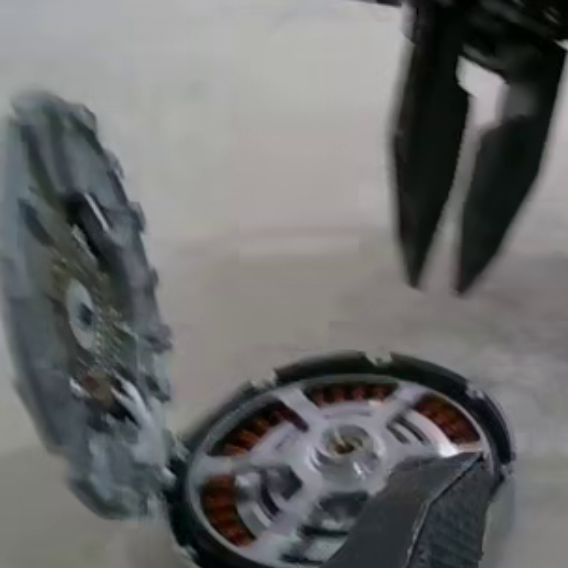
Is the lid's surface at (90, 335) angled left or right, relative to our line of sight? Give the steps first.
Normal (right, down, forward): x=0.95, y=-0.08, z=-0.30
Result: right
